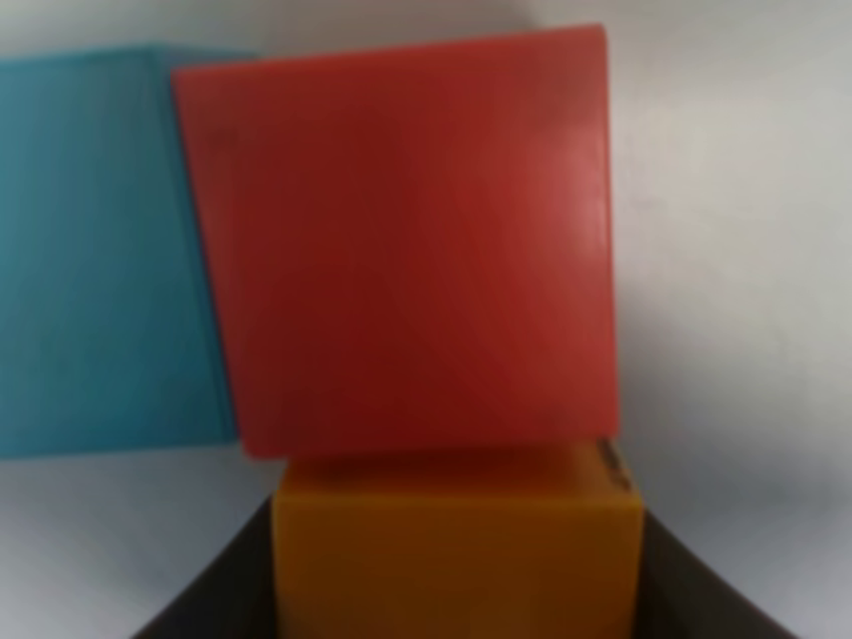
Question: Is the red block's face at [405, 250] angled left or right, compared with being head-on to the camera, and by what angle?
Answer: 5° left

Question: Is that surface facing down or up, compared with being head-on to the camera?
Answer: down

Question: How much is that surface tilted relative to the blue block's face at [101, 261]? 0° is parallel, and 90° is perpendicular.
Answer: 3°

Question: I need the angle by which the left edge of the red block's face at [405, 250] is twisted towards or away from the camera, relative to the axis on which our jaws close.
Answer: 3° away from the camera

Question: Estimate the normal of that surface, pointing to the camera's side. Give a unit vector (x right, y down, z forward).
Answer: x=-0.06, y=0.30, z=-0.95

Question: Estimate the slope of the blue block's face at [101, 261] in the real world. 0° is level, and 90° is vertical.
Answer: 2°

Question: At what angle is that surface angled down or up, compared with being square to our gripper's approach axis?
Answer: 8° up

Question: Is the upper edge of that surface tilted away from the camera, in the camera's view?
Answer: nope

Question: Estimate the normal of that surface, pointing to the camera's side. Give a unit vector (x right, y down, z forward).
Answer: x=-0.05, y=0.26, z=-0.97

